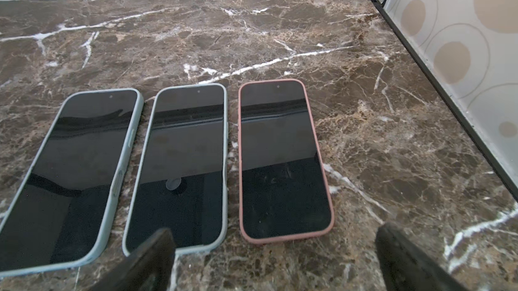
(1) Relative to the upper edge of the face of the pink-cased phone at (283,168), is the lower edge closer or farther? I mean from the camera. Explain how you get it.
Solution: Normal (right, down, forward): (-0.03, -0.45, -0.89)
Result: closer
